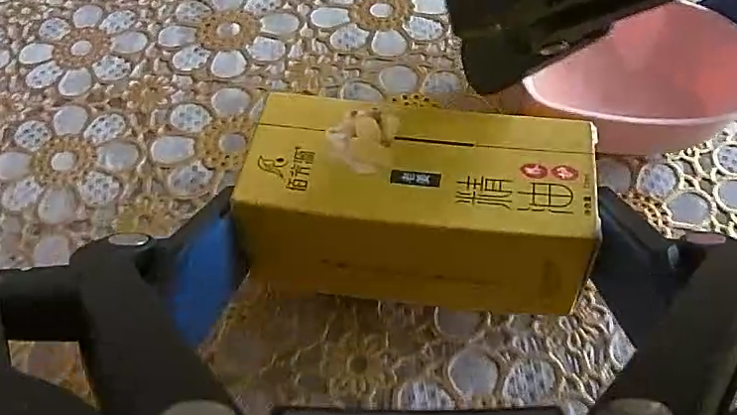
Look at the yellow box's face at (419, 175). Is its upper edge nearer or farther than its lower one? Farther
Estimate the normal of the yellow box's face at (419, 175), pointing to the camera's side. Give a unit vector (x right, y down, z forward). [-0.07, -0.61, -0.79]
